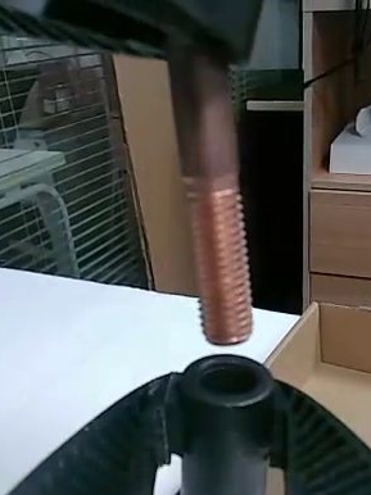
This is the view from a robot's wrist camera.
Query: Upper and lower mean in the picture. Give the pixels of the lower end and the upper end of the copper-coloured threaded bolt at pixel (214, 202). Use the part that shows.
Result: (229, 344) and (197, 46)
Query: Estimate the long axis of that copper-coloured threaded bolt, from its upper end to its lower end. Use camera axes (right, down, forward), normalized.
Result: x=0.12, y=0.87, z=0.47
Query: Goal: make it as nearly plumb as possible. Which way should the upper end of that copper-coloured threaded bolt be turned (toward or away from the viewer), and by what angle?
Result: Turn it 6° away from the viewer.
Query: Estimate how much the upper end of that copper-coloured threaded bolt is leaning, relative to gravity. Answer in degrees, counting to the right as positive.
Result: -2
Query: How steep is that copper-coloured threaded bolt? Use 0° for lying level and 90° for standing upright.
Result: 83°.
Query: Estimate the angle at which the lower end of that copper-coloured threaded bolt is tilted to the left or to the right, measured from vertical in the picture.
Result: 6° right.
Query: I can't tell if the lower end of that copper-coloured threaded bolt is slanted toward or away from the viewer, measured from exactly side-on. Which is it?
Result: Away.
